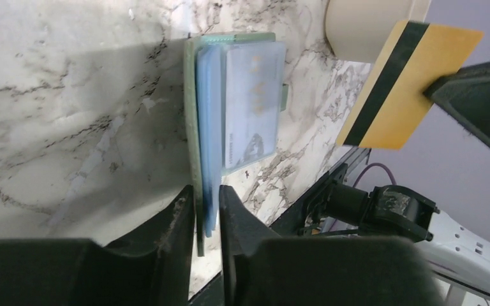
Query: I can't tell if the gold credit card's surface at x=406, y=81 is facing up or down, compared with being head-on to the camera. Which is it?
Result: Down.
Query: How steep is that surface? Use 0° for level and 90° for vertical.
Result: 55°.
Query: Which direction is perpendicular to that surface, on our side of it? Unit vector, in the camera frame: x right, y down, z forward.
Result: [0.02, 0.66, -0.75]
